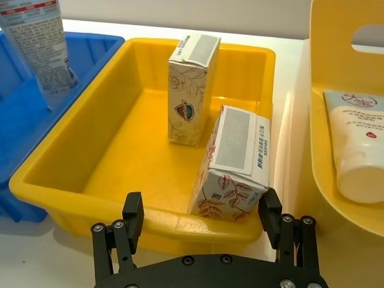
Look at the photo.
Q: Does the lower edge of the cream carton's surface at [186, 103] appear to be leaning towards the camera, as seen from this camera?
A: no
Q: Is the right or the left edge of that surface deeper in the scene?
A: left
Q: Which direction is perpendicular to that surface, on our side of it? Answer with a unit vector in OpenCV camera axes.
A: x=-0.22, y=0.72, z=-0.66
